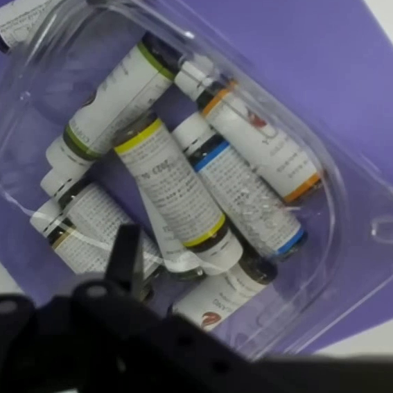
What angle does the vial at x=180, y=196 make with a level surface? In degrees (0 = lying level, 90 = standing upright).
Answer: 11 degrees
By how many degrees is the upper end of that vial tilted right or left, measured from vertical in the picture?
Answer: 34 degrees left
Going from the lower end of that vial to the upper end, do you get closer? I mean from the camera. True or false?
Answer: true
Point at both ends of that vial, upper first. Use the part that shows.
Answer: x=131, y=124 and x=229, y=268
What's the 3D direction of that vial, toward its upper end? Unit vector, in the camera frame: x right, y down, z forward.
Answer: [-0.52, -0.78, -0.34]
